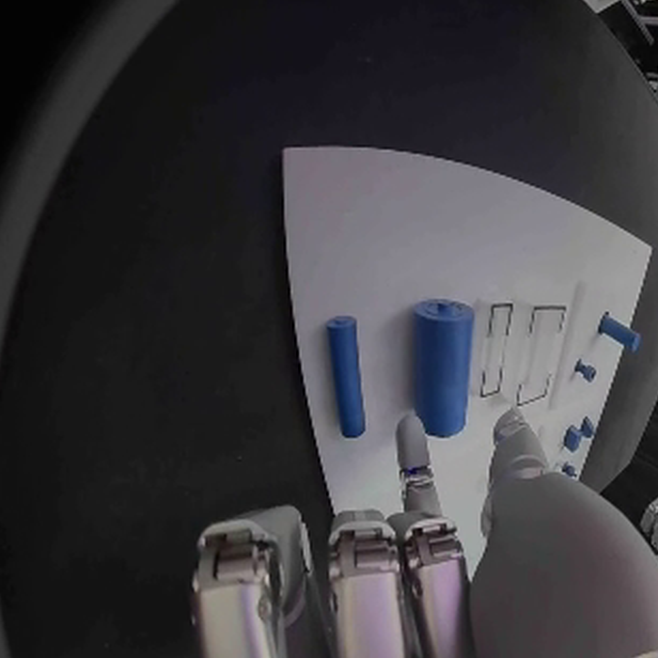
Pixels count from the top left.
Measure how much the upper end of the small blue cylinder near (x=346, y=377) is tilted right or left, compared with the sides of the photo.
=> left by 6°
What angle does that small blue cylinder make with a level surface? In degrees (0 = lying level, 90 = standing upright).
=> 3°
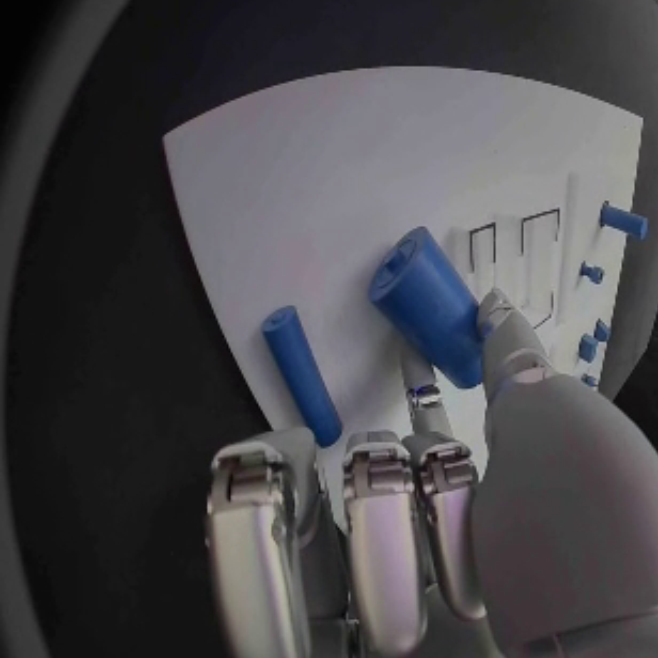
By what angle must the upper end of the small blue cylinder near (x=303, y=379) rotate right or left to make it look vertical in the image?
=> turn it right by 25°
